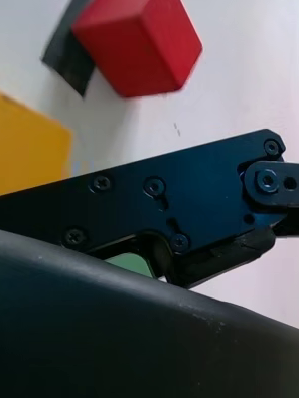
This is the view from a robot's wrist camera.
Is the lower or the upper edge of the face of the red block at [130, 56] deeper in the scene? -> Lower
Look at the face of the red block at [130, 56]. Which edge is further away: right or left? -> Left
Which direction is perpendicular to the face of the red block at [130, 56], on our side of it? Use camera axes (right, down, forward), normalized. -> [-0.40, 0.76, -0.51]
